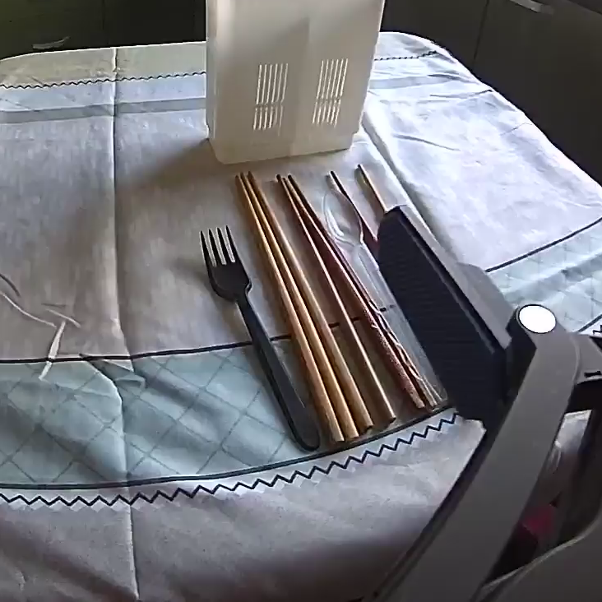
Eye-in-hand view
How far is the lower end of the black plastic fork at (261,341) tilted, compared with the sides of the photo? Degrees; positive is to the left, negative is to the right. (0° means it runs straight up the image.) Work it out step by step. Ends: lower (314,449); upper (207,229)
Result: -26
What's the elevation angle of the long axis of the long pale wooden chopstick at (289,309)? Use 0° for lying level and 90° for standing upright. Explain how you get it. Ends: upper (239,175); lower (337,442)
Axis, lower to upper (right, down, forward): x=-0.31, y=-0.78, z=0.54
Up: x=0.16, y=-0.60, z=-0.79
Result: 1 degree.
